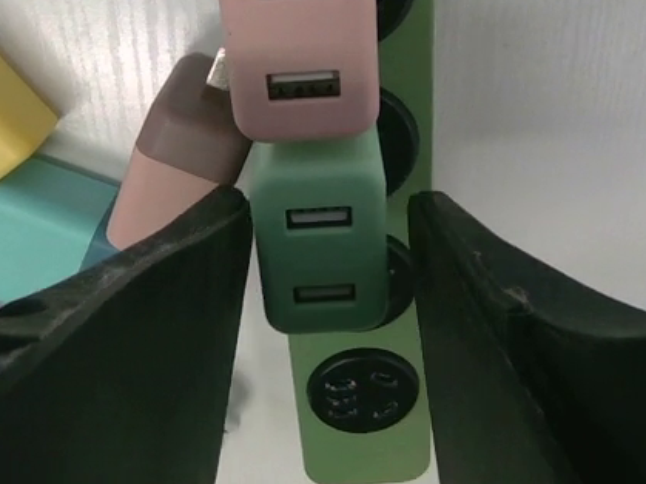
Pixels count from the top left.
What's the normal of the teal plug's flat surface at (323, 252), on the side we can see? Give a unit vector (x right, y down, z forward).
[0.04, 0.58, -0.82]
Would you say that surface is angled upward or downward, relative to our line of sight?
Down
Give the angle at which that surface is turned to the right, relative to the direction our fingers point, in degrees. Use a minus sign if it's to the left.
4
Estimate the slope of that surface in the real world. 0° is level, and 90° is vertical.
1°
